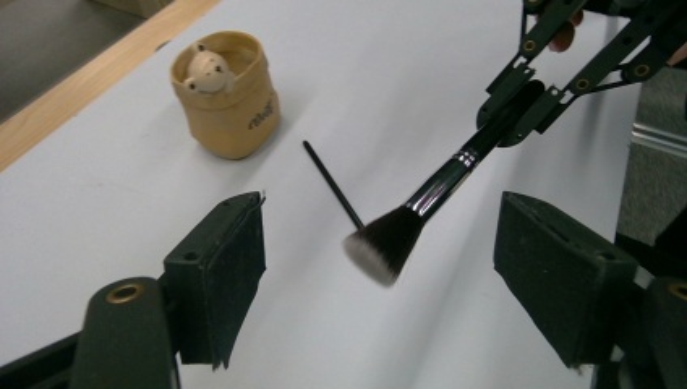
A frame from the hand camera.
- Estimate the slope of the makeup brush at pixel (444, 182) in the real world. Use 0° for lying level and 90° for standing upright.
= 8°
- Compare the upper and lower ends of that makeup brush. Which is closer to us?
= the lower end
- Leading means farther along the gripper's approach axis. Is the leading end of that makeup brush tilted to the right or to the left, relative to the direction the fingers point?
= to the right
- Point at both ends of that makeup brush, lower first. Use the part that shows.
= (360, 268) and (540, 83)
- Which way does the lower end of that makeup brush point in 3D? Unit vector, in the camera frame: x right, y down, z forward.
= x=-0.67, y=0.57, z=-0.47
